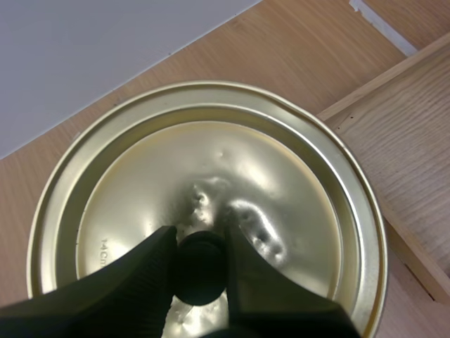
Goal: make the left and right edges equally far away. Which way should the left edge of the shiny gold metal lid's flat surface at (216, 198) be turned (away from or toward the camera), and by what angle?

Turn it 4° toward the camera

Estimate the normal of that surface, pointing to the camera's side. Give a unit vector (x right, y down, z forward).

[-0.04, -0.06, -1.00]

